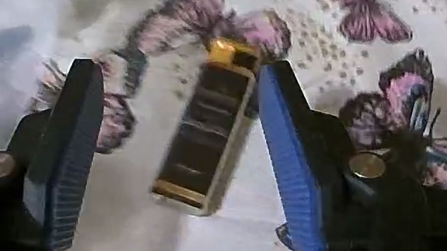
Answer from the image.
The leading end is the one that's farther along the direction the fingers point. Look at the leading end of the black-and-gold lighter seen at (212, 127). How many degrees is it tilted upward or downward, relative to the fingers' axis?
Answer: 34 deg up
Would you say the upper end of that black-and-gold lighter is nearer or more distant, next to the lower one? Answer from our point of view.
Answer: more distant
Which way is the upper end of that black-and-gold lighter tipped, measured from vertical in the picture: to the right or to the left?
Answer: right
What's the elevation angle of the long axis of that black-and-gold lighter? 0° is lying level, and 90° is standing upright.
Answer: 0 deg
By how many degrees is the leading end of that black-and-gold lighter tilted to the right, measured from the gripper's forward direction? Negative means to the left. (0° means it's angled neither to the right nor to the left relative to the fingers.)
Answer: 24
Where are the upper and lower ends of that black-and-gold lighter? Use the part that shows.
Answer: (242, 43) and (180, 210)
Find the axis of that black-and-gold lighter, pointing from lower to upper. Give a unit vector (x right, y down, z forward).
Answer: (0.30, -0.88, 0.37)
